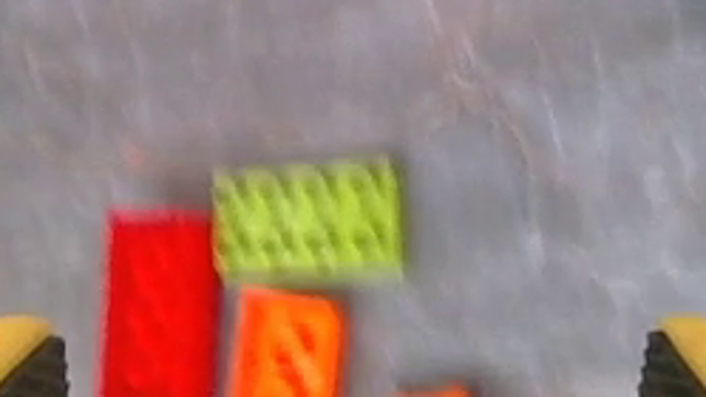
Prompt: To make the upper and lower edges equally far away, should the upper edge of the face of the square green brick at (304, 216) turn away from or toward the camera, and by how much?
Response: Turn it 6 degrees toward the camera

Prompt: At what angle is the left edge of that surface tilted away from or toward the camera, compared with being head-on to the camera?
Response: 29 degrees away

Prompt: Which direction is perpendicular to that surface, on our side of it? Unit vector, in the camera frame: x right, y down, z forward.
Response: [-0.45, -0.10, -0.89]

